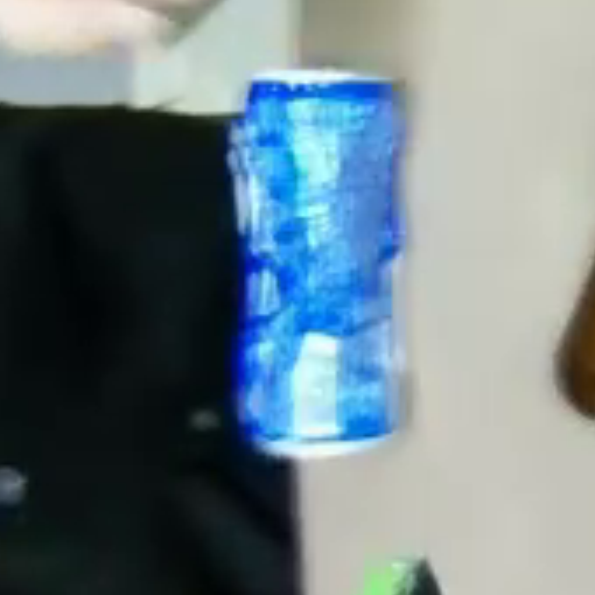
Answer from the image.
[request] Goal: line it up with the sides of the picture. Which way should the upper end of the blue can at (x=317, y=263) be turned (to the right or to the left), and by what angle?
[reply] Turn it right by 2°.
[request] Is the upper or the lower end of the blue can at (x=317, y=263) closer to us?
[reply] Upper.
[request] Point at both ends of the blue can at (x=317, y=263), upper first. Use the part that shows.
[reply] (x=313, y=71) and (x=327, y=454)
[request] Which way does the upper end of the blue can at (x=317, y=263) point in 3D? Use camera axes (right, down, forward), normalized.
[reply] (-0.04, -0.98, -0.19)
